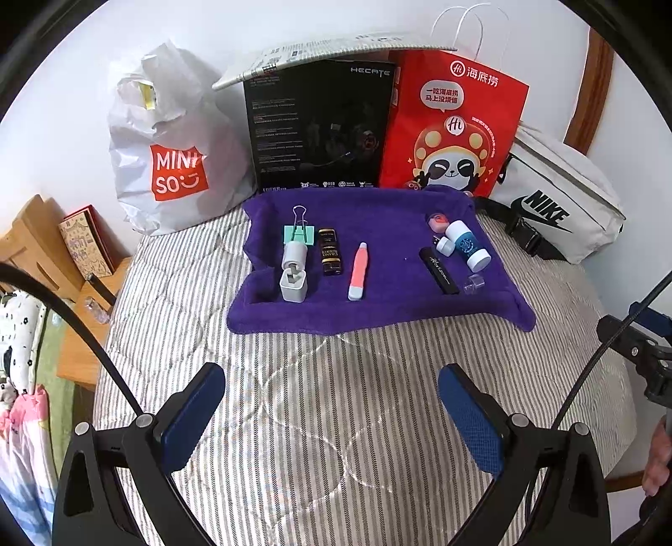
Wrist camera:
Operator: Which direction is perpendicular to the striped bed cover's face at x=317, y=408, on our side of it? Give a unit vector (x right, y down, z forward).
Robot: [0.03, -0.62, -0.79]
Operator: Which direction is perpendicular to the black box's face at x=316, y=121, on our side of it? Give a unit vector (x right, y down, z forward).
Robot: [0.11, 0.78, -0.62]
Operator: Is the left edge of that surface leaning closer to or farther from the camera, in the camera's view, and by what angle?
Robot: closer by 3 degrees
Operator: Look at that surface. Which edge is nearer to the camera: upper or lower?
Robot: upper
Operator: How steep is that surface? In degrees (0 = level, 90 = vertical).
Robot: 89 degrees
